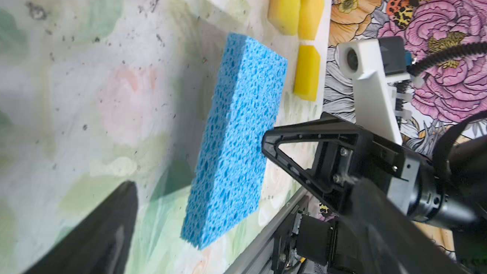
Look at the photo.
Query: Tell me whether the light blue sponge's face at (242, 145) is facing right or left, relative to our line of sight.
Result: right
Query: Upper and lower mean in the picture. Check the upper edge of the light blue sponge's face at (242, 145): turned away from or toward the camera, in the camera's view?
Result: toward the camera
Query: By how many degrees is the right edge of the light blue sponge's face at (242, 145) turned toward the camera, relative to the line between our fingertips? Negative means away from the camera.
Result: -56
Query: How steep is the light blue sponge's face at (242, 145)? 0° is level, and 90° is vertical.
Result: 7°
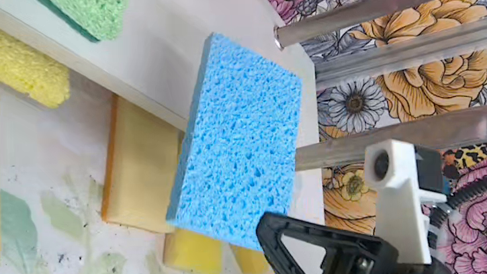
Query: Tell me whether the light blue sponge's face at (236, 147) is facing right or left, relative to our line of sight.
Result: right
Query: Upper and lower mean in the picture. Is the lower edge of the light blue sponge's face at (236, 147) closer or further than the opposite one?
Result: closer
